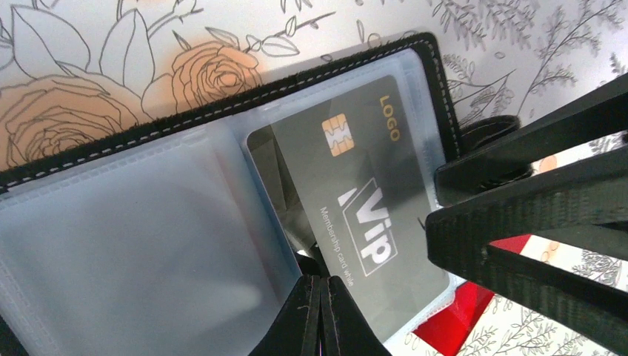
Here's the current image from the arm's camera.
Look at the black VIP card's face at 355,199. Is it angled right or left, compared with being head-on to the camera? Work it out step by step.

Normal (right, down, forward): x=0.41, y=0.10, z=-0.91
Result: Right.

